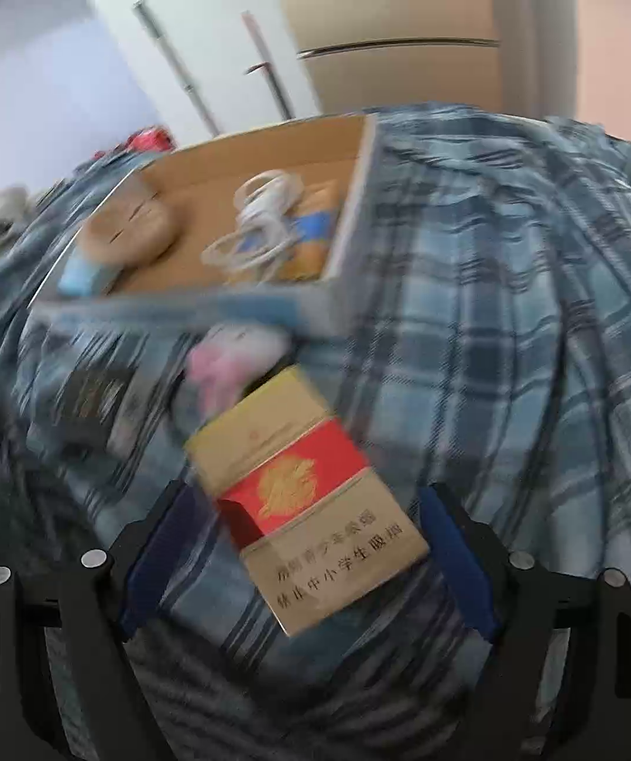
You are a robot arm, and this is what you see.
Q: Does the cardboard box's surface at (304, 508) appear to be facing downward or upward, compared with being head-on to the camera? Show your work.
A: Normal (right, down, forward): (-0.17, -0.50, -0.85)
Result: upward
